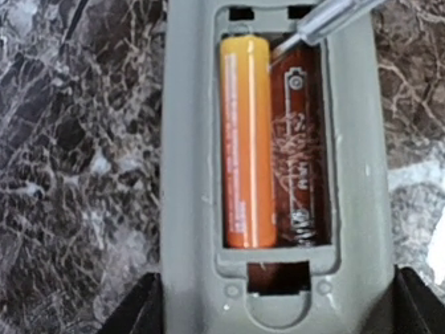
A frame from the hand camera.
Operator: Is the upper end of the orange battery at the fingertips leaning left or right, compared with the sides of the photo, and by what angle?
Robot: 2 deg left
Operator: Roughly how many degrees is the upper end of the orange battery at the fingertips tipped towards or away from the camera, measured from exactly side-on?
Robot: 6 deg away from the camera
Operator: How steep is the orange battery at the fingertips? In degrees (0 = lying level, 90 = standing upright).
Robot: 3 deg
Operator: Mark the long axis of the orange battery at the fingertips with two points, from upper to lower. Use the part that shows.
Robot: <243, 36> and <252, 248>
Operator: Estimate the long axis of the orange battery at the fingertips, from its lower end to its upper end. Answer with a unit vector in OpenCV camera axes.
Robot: (-0.03, -1.00, 0.05)
